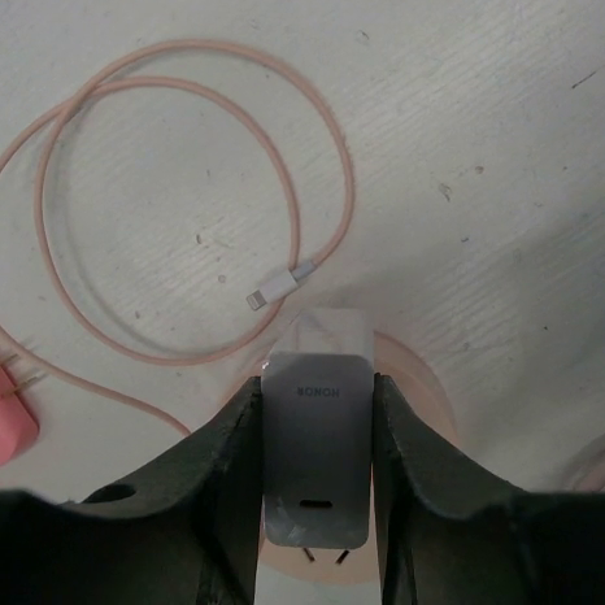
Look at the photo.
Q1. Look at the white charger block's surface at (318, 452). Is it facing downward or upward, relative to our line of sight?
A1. Downward

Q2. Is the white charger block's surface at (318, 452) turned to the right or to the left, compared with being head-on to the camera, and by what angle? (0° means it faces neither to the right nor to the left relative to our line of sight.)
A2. 6 degrees to the left

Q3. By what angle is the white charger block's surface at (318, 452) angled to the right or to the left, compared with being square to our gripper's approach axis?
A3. 4 degrees to the left

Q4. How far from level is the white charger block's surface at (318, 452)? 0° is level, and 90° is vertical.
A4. 3 degrees

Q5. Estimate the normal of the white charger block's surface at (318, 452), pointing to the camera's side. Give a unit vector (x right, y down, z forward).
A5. [-0.13, 0.23, -0.96]

